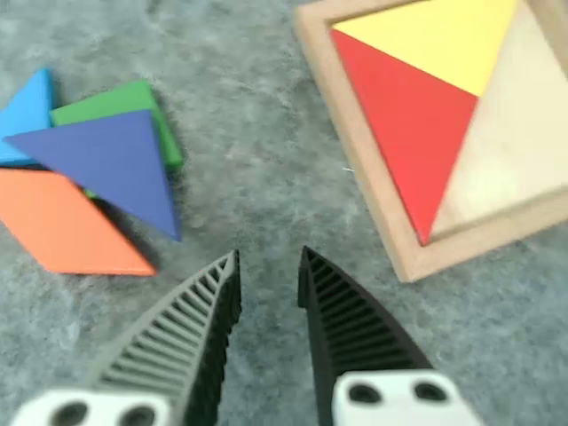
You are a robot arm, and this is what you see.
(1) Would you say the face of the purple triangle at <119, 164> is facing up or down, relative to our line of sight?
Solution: up
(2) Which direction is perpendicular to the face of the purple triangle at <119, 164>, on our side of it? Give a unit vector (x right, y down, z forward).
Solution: (0.15, -0.22, -0.96)
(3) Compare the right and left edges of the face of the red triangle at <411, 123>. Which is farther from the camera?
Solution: the right edge
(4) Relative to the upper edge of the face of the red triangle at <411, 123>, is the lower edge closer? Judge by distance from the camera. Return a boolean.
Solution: true
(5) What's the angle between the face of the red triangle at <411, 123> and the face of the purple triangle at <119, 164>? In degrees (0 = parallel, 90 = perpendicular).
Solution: 1°
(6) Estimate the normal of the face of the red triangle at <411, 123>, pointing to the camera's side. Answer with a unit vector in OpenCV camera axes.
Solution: (0.15, -0.23, -0.96)
